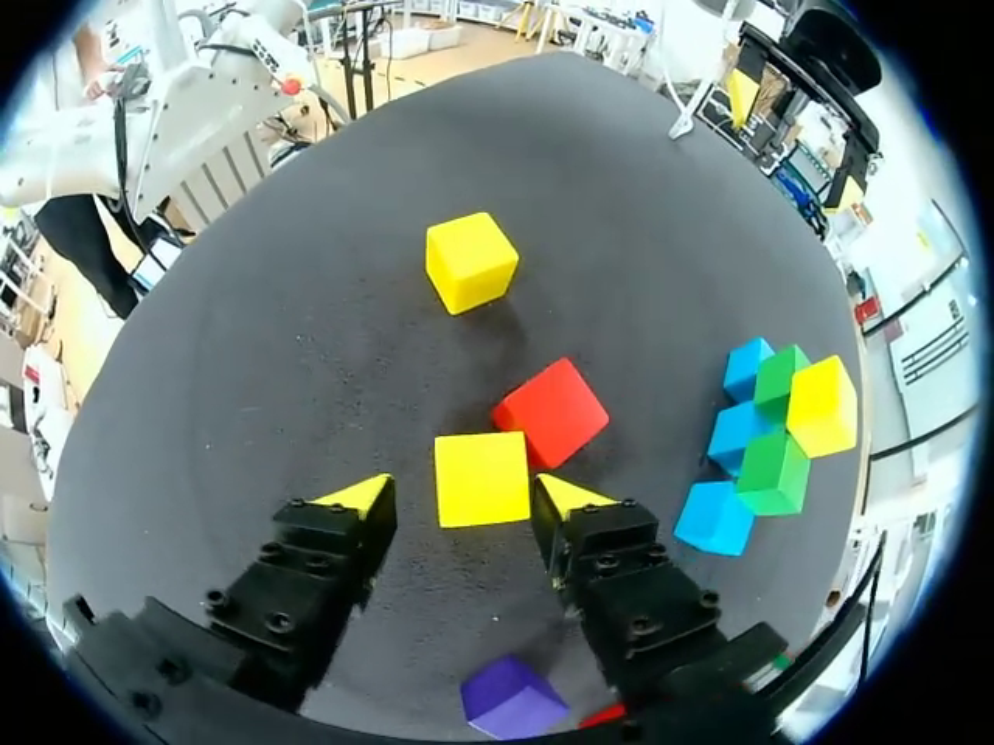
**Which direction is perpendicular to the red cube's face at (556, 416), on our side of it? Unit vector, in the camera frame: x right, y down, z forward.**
x=0.14, y=-0.27, z=-0.95

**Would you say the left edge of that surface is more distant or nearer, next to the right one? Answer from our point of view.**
nearer

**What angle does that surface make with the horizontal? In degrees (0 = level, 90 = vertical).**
3 degrees

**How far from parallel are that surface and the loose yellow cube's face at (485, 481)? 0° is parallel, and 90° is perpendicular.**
3 degrees

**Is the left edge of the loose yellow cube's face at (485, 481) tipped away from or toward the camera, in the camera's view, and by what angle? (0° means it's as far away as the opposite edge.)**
toward the camera by 8 degrees

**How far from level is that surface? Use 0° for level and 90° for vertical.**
0 degrees

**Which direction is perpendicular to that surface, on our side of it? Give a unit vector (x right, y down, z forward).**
x=0.17, y=-0.31, z=-0.94

